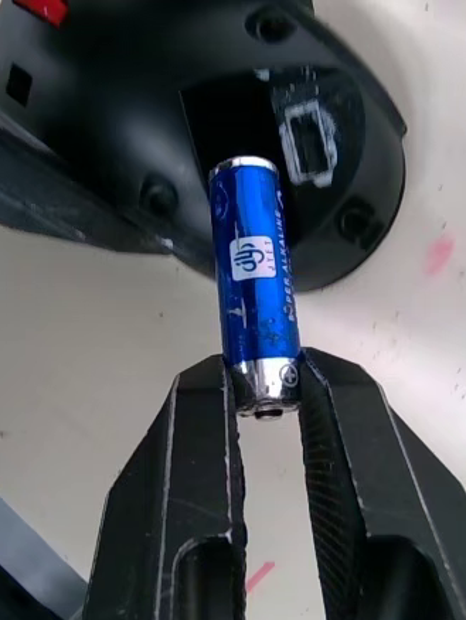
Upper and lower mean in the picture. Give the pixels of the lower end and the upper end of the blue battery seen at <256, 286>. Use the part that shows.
<273, 411> and <237, 156>
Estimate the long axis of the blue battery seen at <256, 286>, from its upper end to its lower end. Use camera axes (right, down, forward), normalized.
[0.12, 0.95, -0.29]
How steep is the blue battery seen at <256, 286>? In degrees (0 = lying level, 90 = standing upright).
16°
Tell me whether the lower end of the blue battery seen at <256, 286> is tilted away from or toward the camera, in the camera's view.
Toward
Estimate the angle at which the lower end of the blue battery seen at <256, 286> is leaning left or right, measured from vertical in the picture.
8° right
